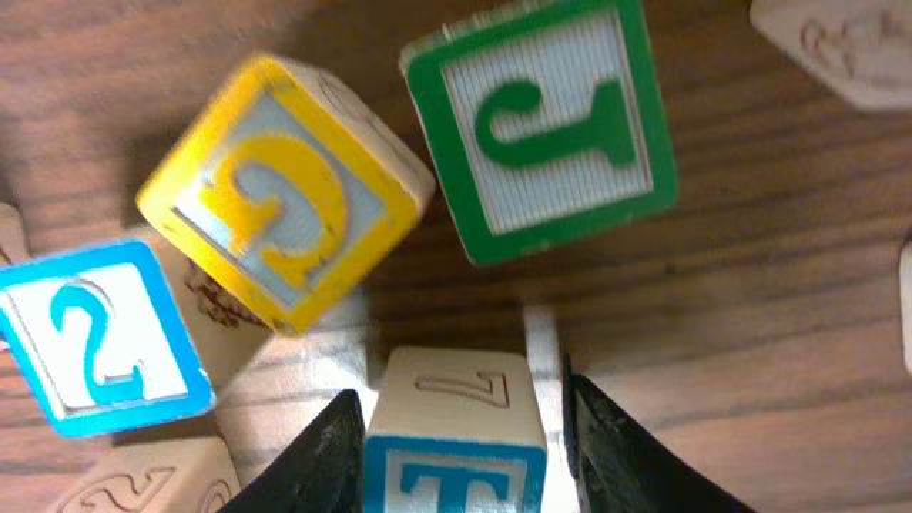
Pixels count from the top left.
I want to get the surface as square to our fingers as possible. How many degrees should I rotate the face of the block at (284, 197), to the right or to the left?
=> Turn it right by 2°.
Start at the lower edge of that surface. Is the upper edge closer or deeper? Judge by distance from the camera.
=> Closer.
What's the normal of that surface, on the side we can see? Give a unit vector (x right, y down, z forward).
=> x=-0.03, y=0.27, z=-0.96
